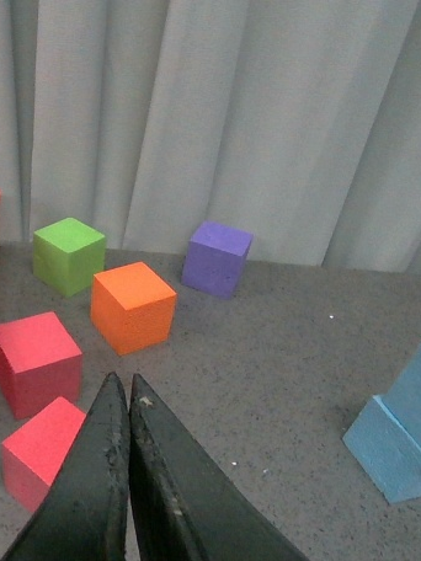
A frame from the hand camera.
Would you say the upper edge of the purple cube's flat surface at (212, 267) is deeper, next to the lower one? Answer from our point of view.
no
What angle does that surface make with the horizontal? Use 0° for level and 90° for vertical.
89 degrees
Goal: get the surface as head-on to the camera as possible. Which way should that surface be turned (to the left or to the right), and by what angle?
turn it 19 degrees right
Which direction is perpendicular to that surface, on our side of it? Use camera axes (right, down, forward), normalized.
[-0.29, 0.48, -0.83]
